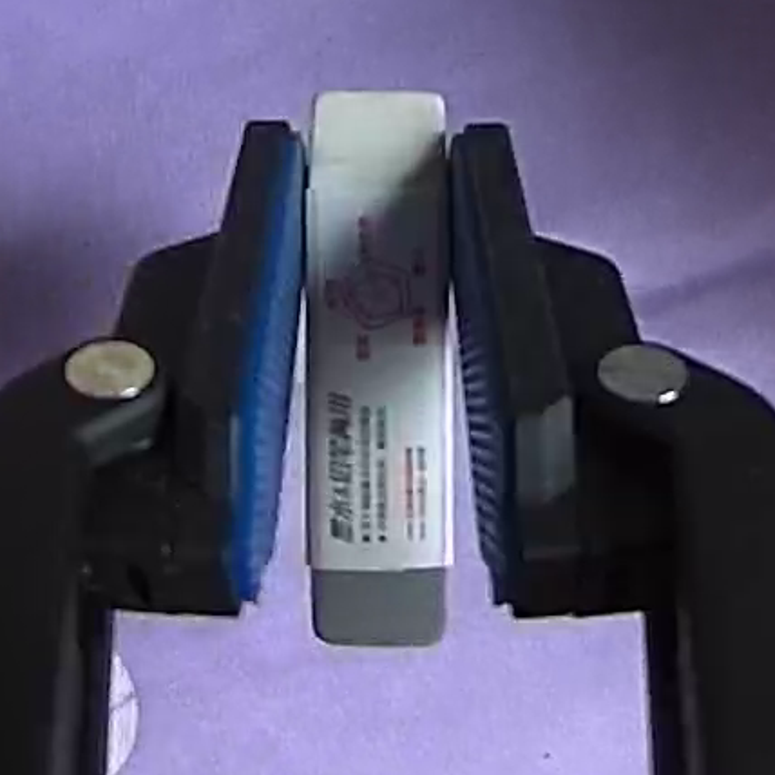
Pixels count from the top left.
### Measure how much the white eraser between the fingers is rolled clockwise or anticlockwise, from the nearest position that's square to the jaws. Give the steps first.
Ends: upper (382, 92); lower (373, 645)
Axis, lower to upper (right, down, forward): [0.02, -0.99, -0.12]
Fingers: [-0.01, -0.66, 0.75]
Result: clockwise by 1°

